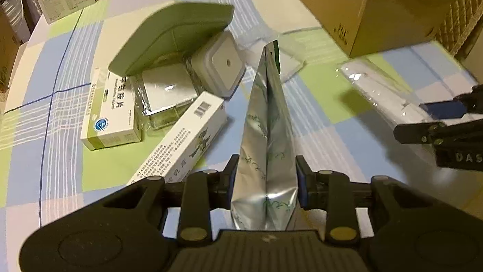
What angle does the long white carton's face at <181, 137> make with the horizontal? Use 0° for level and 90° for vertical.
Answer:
3 degrees
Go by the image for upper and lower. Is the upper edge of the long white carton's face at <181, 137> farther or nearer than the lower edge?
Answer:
Farther
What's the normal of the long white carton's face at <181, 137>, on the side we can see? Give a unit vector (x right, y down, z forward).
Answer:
[-0.05, -0.53, -0.84]
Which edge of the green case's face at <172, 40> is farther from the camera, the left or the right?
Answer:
The right edge
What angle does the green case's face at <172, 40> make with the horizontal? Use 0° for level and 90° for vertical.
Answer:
63 degrees
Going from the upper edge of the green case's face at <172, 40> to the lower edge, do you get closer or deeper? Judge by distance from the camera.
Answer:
Deeper
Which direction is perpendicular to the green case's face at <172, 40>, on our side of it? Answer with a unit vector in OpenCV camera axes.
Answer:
[0.48, 0.88, 0.01]
